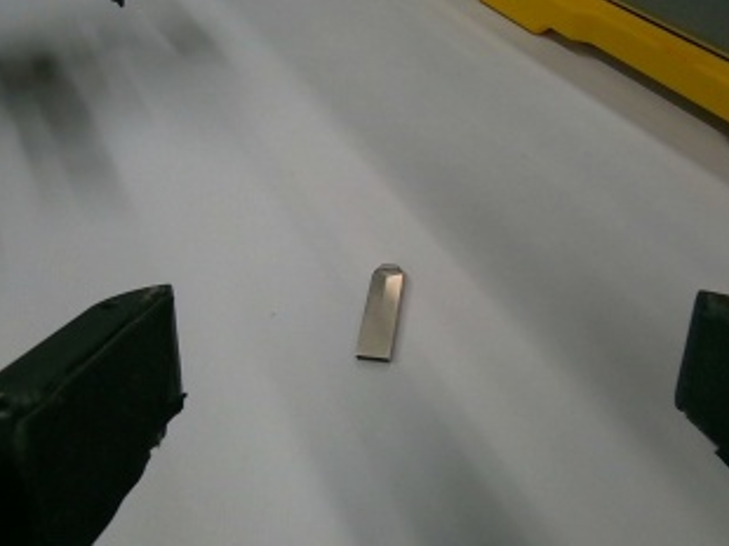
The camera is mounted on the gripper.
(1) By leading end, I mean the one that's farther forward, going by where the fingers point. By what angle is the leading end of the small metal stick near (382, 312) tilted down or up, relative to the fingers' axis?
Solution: up by 39 degrees
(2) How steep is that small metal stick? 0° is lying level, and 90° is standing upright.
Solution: 1 degree
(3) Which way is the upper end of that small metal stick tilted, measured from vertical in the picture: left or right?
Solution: right
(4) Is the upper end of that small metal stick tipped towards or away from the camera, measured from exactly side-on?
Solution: away
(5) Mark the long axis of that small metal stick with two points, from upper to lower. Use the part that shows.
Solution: (391, 263) and (373, 361)
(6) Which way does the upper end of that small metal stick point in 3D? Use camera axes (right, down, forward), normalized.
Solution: [0.18, -0.83, 0.53]
